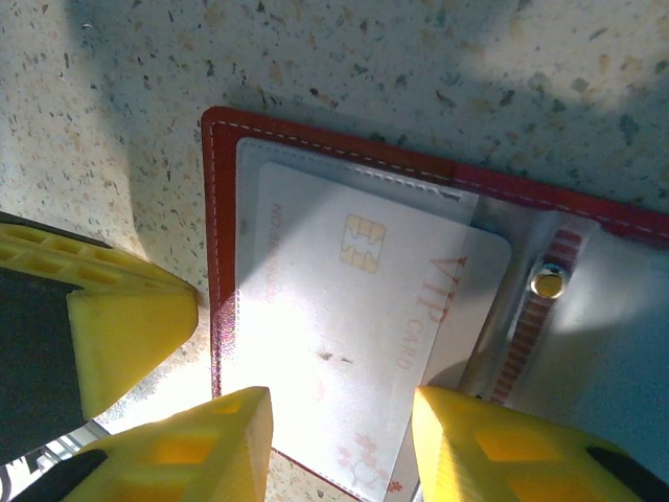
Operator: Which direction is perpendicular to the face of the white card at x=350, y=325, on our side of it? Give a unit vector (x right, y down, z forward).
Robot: x=-0.51, y=0.35, z=-0.79
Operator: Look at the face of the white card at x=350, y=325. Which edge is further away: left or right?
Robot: Left
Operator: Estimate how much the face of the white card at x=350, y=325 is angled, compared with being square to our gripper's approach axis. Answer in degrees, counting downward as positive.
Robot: -2
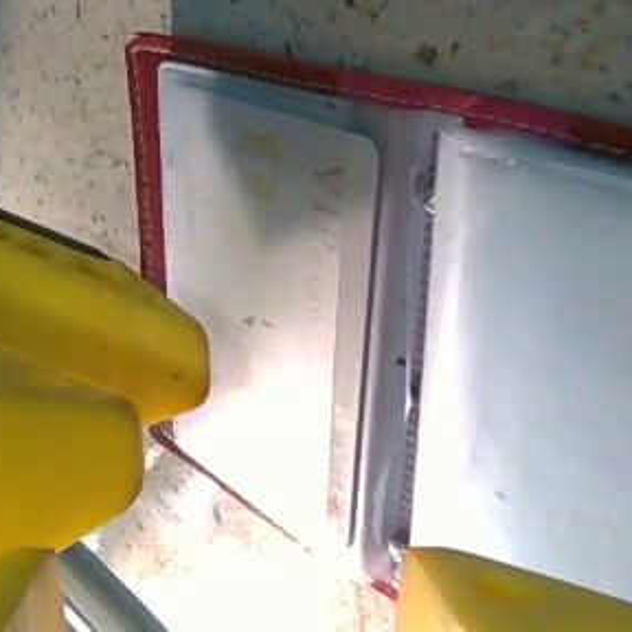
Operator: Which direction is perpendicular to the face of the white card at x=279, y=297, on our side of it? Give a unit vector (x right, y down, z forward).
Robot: x=-0.71, y=0.30, z=-0.63
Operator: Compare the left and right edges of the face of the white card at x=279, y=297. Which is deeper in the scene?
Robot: Left
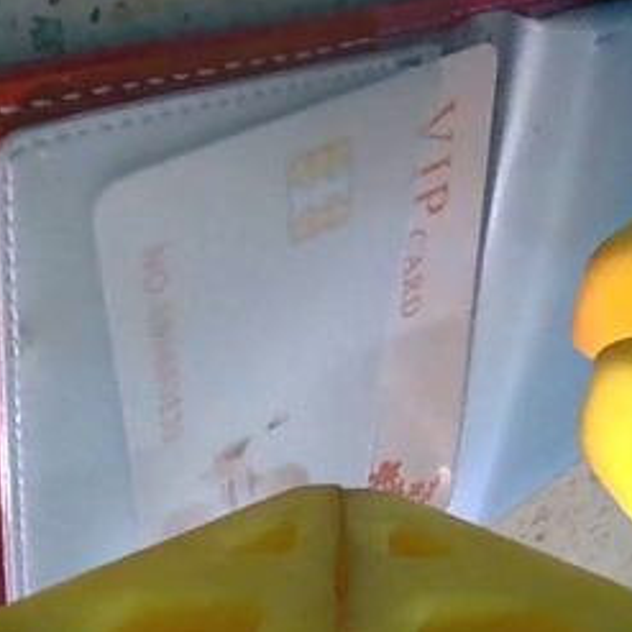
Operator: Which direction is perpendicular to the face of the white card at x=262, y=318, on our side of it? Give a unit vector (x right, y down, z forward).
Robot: x=0.65, y=0.48, z=-0.59
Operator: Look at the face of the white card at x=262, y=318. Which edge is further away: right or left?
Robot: Right
